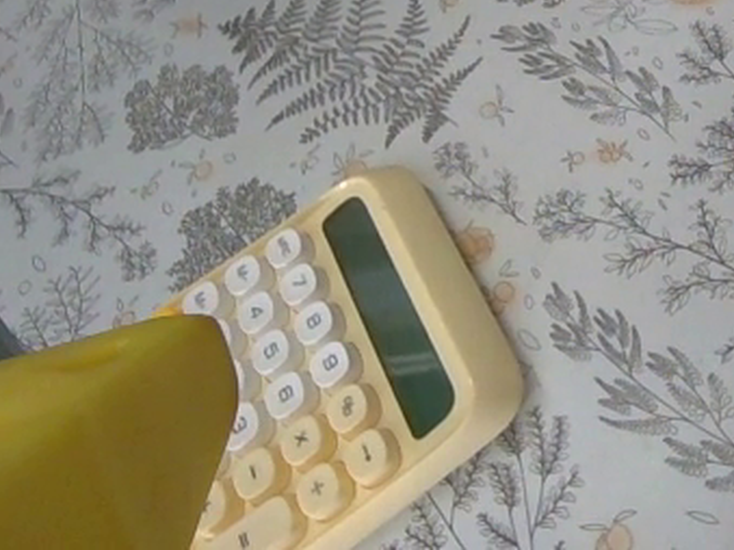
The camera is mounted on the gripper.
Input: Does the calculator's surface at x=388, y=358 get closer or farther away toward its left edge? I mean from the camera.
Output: farther away
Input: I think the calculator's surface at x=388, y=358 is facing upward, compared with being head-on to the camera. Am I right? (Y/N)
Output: Y
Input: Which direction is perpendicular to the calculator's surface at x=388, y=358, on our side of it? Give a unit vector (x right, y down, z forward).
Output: (-0.39, -0.34, -0.86)
